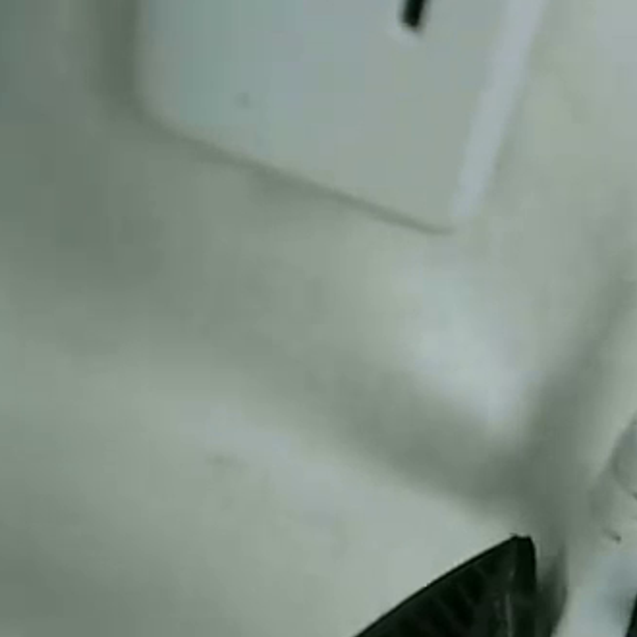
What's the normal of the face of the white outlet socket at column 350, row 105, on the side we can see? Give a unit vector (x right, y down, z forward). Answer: (-0.31, 0.49, -0.82)
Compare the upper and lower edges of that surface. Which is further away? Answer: The lower edge
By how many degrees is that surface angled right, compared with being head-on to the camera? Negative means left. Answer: -17
